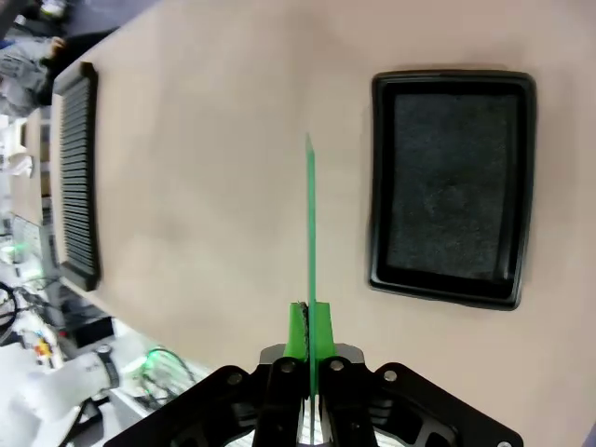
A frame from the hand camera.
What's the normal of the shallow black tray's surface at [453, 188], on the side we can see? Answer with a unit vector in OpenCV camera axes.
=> x=-0.50, y=0.13, z=-0.85
